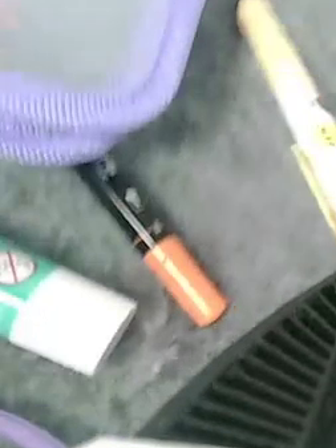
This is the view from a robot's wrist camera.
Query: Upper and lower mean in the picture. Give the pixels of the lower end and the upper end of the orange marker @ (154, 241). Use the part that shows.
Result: (216, 319) and (89, 159)
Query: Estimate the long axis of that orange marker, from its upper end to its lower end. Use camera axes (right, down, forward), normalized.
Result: (0.58, 0.79, -0.21)
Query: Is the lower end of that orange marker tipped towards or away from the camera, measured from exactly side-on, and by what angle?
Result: 12° towards
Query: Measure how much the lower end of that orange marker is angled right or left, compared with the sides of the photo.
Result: 39° right
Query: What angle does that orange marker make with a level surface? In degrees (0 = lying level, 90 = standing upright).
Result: 0°
